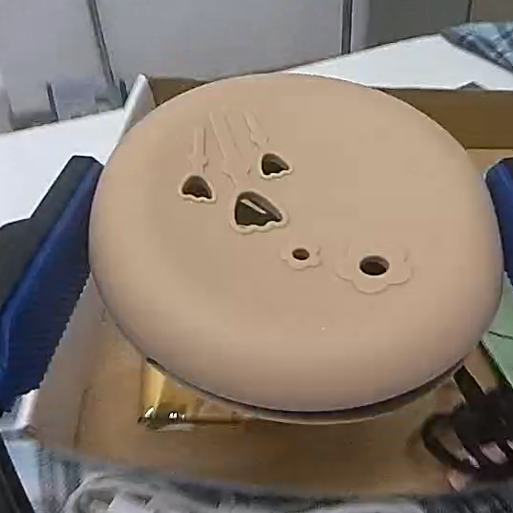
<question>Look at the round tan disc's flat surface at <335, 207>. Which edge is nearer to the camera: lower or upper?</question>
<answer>lower</answer>
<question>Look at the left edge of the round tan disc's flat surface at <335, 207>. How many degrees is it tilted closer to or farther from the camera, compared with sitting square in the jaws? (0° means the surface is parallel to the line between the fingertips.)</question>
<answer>closer by 3 deg</answer>
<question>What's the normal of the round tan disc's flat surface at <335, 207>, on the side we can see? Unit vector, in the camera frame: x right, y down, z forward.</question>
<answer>x=0.02, y=-0.53, z=-0.85</answer>
